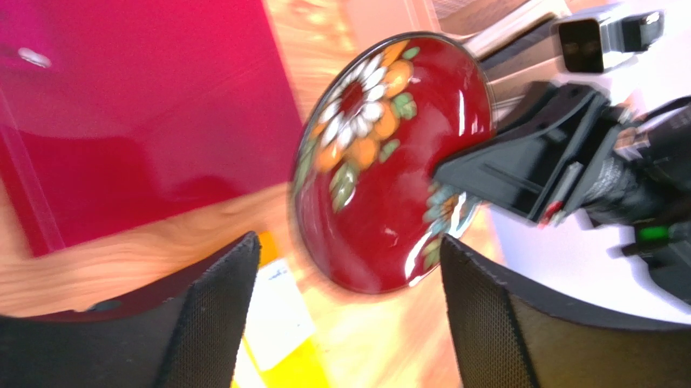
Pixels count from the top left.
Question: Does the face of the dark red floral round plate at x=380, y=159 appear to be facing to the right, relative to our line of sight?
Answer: Yes.

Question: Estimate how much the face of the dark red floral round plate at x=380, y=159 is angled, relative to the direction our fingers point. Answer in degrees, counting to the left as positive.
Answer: -38

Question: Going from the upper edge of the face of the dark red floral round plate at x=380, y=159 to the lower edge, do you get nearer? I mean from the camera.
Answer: No.

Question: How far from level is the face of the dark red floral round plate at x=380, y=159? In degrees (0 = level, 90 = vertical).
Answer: 31 deg.

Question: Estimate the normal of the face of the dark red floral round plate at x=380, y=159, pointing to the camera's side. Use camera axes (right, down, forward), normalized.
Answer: (0.55, 0.29, -0.78)

